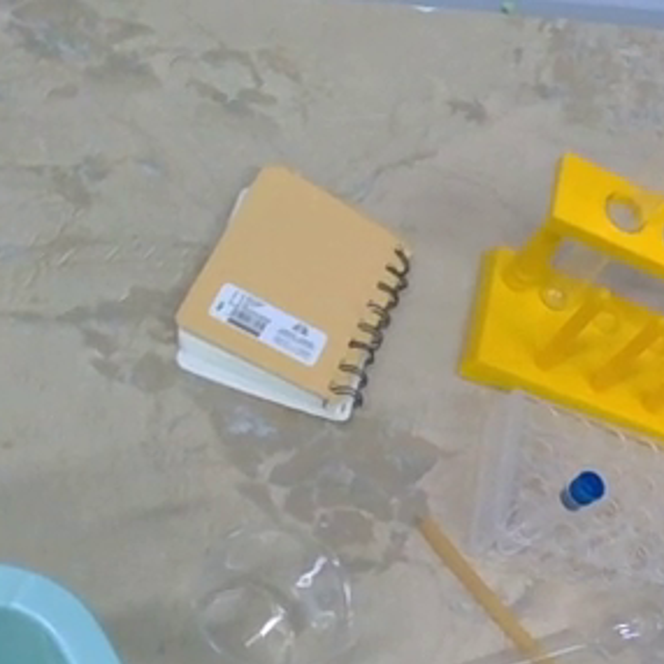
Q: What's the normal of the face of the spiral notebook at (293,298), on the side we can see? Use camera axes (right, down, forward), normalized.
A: x=0.25, y=-0.49, z=-0.83
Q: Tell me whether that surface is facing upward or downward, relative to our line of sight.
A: Up
